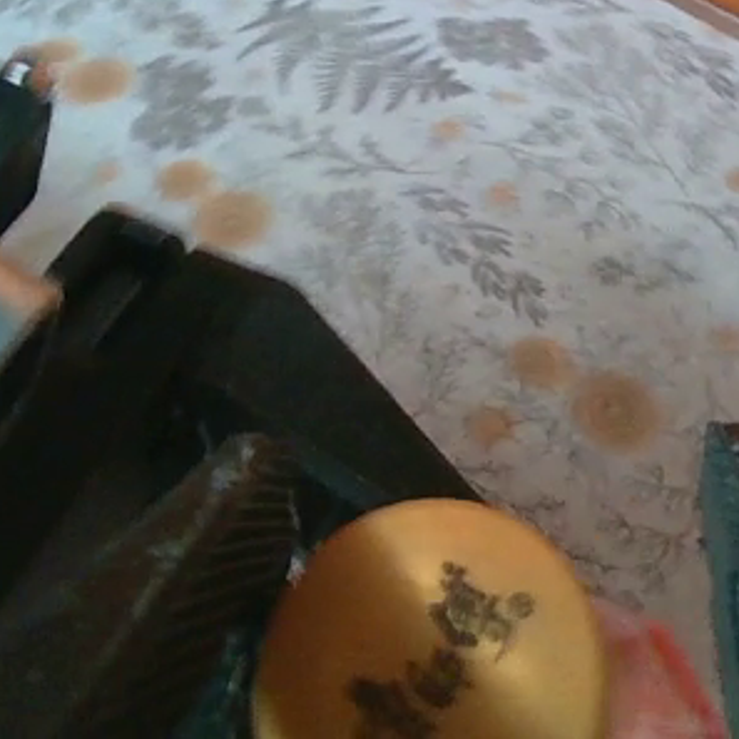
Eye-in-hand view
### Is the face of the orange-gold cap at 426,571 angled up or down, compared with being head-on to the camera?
Up.

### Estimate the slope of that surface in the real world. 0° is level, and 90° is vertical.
10°.

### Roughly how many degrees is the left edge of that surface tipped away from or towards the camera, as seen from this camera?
Away from the camera by 7°.

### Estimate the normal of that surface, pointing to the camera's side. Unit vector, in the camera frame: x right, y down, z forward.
x=-0.16, y=-0.42, z=-0.89

